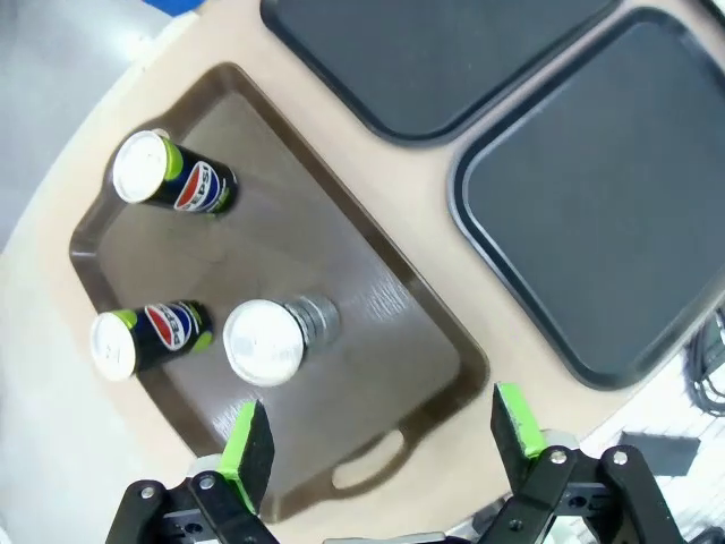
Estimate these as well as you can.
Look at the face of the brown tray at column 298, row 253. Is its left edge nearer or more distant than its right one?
More distant.
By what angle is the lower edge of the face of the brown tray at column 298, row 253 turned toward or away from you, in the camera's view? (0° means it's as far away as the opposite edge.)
0°.
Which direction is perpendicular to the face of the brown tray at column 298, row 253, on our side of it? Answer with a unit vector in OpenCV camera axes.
[-0.17, 0.04, -0.98]
